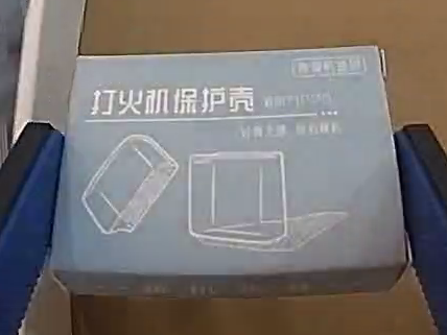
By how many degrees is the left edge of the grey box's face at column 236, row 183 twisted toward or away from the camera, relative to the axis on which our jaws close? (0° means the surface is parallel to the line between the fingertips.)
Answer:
away from the camera by 4 degrees
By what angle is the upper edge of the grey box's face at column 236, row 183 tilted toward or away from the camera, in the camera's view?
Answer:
away from the camera by 21 degrees
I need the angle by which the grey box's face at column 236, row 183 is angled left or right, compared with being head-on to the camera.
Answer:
left by 3 degrees
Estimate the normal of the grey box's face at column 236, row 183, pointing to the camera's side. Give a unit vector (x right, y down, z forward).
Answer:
[-0.07, -0.38, -0.92]
